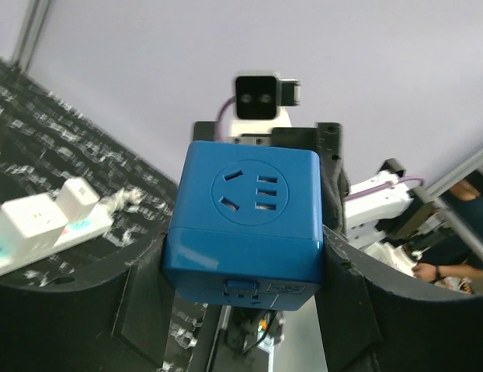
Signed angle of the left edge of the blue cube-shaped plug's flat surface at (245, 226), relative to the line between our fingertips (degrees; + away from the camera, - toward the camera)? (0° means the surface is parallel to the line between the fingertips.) -1
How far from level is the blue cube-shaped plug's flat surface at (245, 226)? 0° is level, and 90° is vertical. 45°
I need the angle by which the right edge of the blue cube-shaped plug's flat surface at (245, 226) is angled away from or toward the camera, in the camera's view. 1° away from the camera
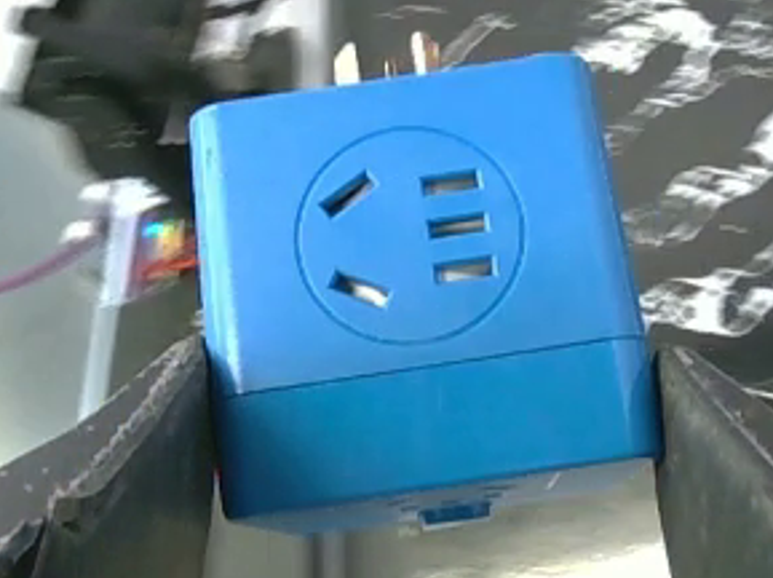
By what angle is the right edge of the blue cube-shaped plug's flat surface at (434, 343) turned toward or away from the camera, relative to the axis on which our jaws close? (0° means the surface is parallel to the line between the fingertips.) 1° toward the camera
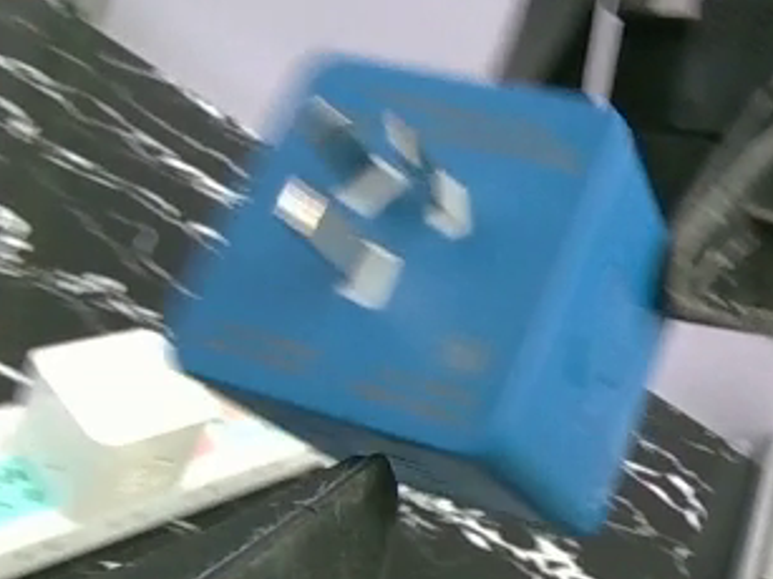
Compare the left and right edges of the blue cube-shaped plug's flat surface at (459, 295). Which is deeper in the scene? the left edge
